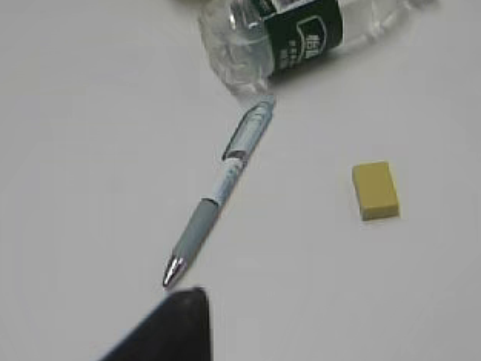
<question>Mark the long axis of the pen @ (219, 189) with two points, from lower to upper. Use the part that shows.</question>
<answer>(166, 288) and (269, 94)</answer>
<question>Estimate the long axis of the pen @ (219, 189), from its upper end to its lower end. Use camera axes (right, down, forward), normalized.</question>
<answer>x=-0.36, y=0.73, z=-0.58</answer>
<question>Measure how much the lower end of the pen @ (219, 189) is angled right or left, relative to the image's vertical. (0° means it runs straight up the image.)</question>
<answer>28° left</answer>
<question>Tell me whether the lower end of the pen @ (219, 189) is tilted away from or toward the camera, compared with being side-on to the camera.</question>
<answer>toward</answer>
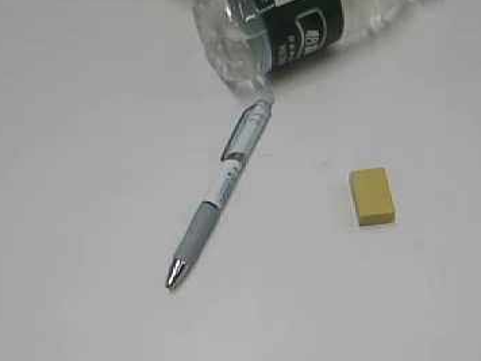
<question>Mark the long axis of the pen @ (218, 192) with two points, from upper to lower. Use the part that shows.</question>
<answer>(265, 93) and (171, 290)</answer>
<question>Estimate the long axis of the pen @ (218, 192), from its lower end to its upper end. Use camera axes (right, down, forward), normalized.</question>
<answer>x=0.36, y=-0.76, z=0.53</answer>
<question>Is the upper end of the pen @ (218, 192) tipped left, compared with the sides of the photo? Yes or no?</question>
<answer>no</answer>
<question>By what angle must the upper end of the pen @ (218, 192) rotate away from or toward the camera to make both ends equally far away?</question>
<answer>turn it 31° toward the camera</answer>
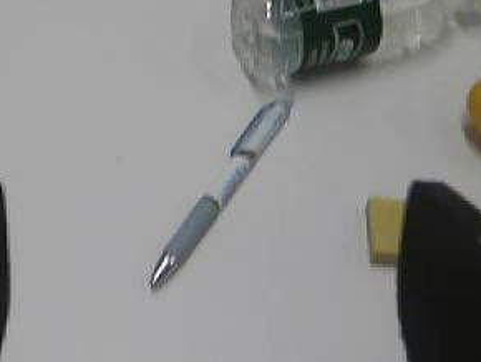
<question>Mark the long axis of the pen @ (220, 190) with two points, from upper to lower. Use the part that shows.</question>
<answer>(286, 96) and (152, 288)</answer>
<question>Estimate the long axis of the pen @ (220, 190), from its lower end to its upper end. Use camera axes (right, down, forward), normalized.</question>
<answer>x=0.48, y=-0.68, z=0.56</answer>
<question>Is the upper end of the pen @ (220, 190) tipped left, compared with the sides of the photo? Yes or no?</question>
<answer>no</answer>
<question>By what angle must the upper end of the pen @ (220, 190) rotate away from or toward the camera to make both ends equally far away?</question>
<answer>turn it 34° toward the camera</answer>
